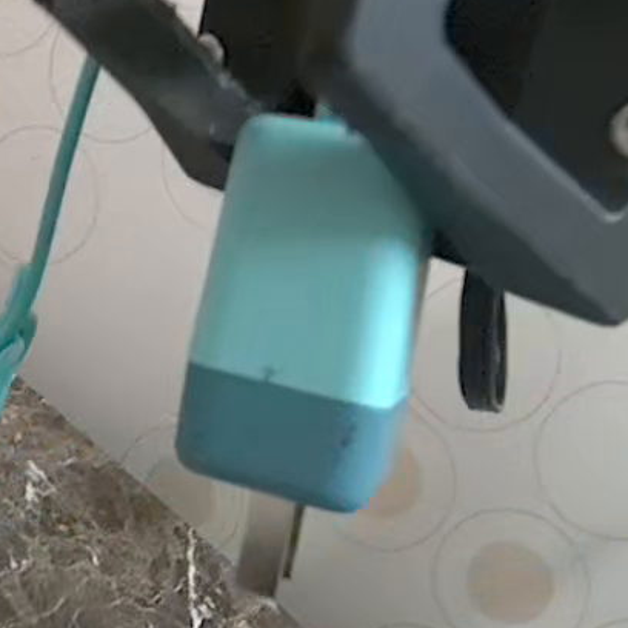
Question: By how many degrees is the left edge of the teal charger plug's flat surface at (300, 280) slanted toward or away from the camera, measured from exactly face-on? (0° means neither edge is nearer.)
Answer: 8° away from the camera.

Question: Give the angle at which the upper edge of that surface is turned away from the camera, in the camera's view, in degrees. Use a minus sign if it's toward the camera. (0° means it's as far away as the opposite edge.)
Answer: 7

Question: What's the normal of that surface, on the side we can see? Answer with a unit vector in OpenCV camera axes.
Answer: [-0.13, -0.10, -0.99]

